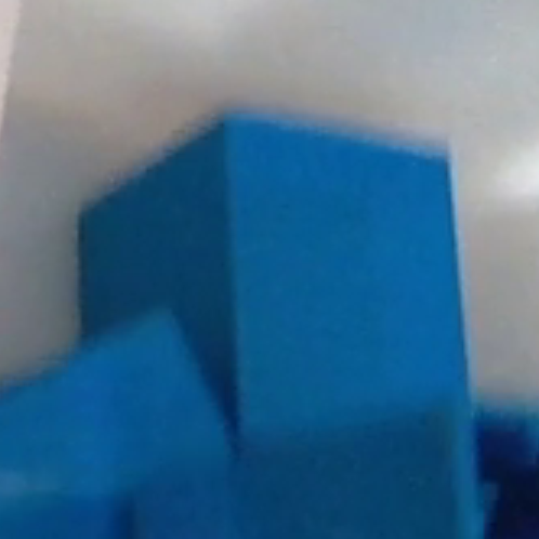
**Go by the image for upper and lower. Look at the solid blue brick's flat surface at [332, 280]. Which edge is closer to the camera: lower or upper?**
the lower edge

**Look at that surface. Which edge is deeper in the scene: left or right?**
the right edge

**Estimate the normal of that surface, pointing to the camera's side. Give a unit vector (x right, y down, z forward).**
x=0.61, y=-0.30, z=-0.73

